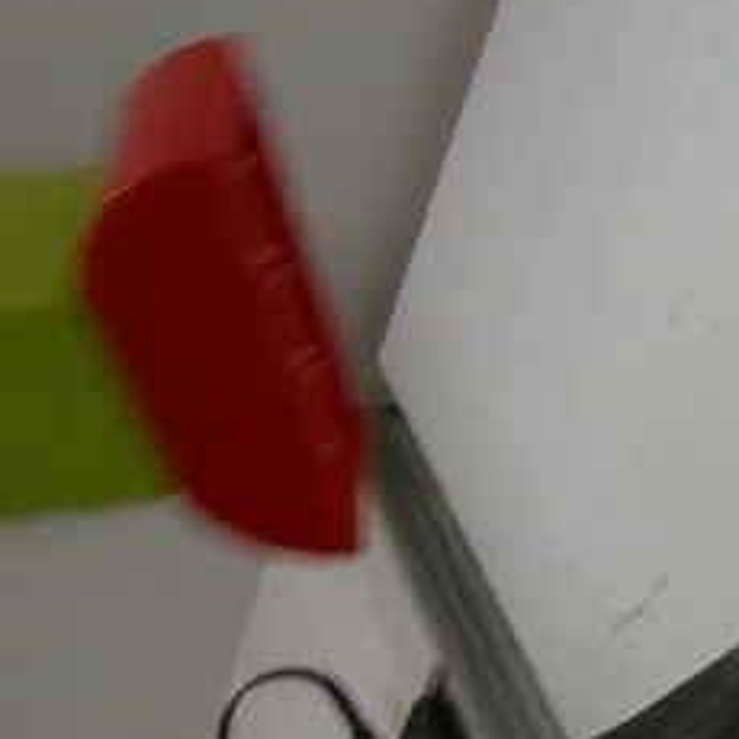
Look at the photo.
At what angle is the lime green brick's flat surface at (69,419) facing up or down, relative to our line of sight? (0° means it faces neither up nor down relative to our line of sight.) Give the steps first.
Normal (right, down, forward): x=0.01, y=0.55, z=-0.83
Result: 36° down.
